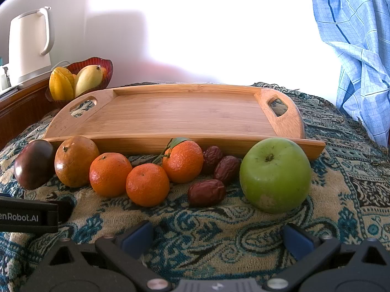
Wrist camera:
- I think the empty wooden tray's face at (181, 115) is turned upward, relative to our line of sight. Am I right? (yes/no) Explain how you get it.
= Normal (right, down, forward): (-0.02, -0.87, -0.49)
Result: Yes
